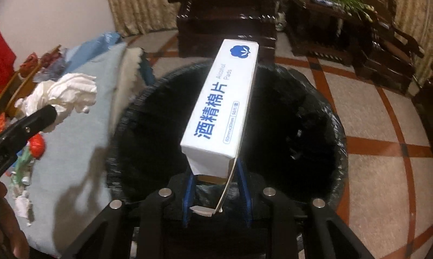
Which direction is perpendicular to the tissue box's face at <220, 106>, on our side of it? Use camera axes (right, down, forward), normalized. (-0.05, -0.45, -0.89)
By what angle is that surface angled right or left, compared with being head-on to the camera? 2° left
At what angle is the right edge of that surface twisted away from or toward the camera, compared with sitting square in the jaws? 3° toward the camera
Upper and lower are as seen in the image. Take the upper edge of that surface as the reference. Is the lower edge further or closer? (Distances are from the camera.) Closer
